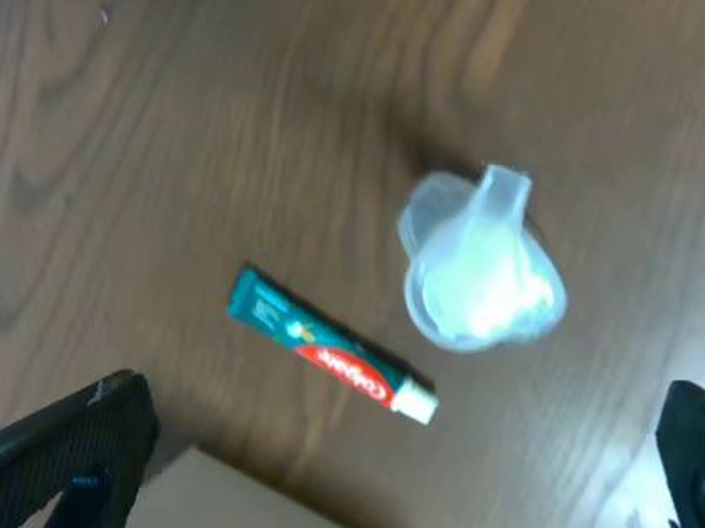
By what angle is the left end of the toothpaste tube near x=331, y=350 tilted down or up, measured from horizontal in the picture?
up by 32°

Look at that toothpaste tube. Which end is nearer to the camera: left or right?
the right end

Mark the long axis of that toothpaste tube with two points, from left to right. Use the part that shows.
x=231, y=287 and x=432, y=413

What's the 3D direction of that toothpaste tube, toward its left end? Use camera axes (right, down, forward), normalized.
(-0.83, -0.49, 0.26)

